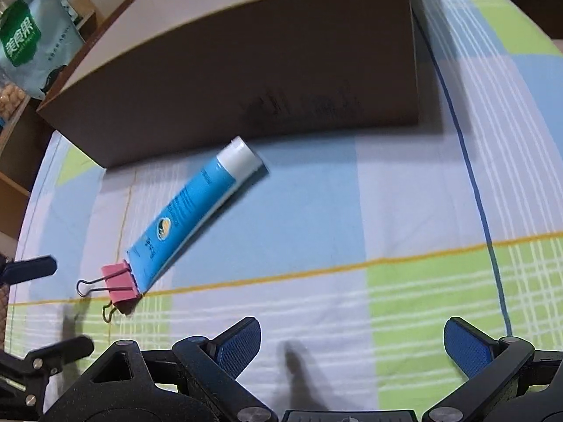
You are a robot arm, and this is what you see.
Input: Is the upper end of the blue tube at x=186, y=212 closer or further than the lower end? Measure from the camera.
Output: Closer
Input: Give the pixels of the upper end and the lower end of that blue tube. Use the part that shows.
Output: x=250, y=149 and x=128, y=281
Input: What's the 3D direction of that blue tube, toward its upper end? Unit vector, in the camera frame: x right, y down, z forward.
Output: x=0.74, y=-0.64, z=-0.21
